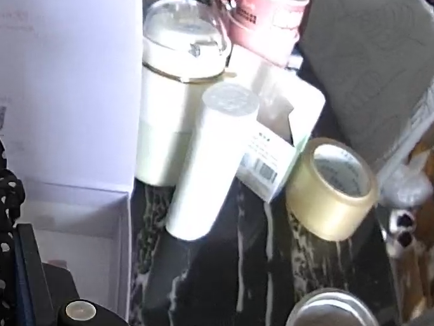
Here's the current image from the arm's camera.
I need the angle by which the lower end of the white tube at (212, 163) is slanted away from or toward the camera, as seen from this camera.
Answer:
away by 38°
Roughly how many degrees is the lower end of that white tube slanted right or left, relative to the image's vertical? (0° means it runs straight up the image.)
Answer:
left by 20°
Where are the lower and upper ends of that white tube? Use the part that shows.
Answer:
(181, 240) and (237, 83)
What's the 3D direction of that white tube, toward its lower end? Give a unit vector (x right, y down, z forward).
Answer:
[-0.29, 0.75, 0.59]
